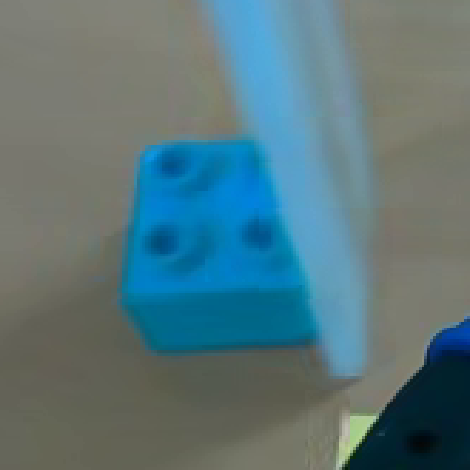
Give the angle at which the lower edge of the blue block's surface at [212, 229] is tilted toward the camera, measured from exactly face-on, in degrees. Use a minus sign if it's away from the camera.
31
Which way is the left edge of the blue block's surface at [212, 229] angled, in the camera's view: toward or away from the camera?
Away from the camera.
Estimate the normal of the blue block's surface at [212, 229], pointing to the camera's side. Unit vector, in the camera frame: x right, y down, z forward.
(-0.19, -0.50, -0.85)
